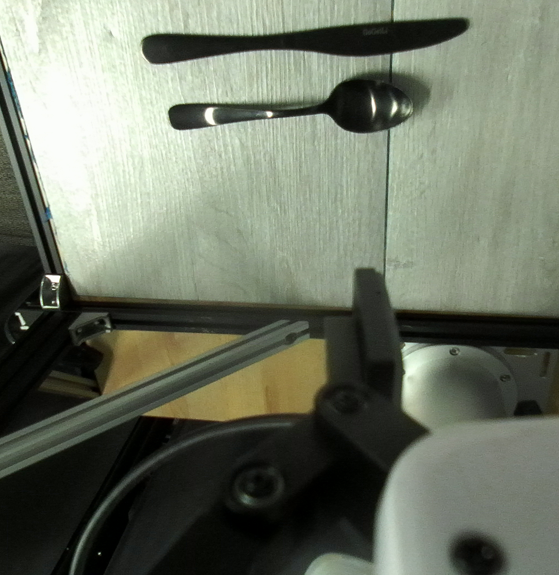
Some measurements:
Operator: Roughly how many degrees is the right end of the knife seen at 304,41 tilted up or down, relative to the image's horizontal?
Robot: 3° up.
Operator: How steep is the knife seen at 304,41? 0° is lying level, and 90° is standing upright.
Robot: 0°.
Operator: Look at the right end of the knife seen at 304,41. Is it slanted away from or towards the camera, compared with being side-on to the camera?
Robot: Towards the camera.
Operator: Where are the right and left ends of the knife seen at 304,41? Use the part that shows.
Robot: 467,34 and 142,49
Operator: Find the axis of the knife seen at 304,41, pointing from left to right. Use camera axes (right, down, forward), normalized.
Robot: (0.98, 0.02, -0.22)
